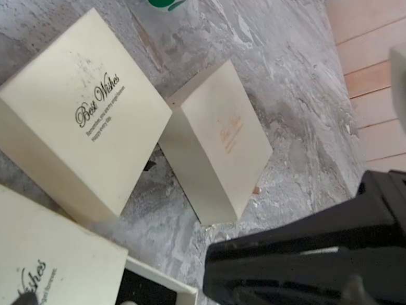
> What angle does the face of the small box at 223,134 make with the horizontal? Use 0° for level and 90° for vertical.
0°
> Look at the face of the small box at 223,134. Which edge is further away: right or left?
Right
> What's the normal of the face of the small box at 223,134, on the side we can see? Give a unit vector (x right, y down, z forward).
[0.78, -0.21, -0.60]
